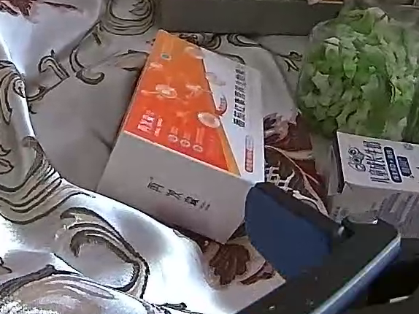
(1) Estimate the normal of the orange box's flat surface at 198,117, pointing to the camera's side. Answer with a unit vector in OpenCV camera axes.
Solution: [0.41, -0.72, -0.56]
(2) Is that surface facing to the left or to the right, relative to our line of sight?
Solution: Right.
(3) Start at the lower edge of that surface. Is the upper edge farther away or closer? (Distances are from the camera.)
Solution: Farther away.
